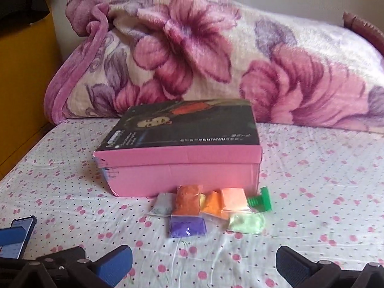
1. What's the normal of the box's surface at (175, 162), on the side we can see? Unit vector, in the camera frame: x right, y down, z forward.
[-0.12, 0.51, -0.85]
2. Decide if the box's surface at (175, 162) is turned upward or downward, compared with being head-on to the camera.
downward
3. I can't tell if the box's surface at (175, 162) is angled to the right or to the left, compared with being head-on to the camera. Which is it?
to the left
